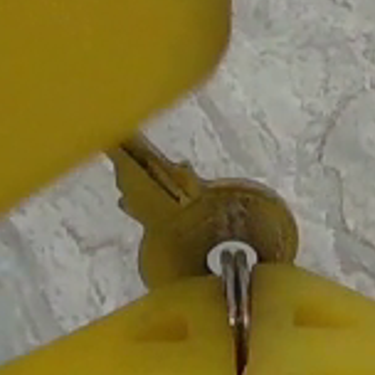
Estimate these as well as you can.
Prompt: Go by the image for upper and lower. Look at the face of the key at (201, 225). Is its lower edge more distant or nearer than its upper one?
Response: More distant.

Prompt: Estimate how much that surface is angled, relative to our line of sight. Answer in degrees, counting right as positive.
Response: -8

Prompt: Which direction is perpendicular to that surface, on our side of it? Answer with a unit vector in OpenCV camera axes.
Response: x=-0.14, y=0.40, z=-0.91

